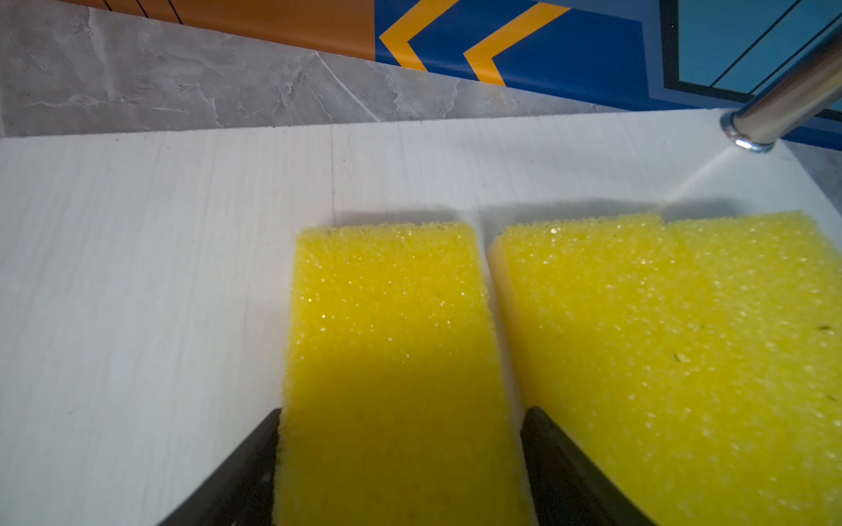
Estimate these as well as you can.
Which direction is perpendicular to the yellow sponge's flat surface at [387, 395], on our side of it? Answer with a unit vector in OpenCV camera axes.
(0.10, -0.42, -0.90)

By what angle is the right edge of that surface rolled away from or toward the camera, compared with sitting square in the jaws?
3 deg away.

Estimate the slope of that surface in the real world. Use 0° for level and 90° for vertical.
2 deg.

